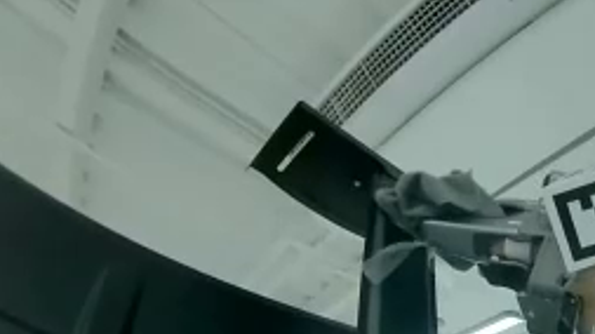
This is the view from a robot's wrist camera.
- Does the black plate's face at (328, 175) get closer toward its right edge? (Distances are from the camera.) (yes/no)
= yes
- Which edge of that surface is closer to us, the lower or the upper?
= upper
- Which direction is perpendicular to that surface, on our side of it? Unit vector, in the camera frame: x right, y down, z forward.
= (-0.35, 0.66, -0.66)
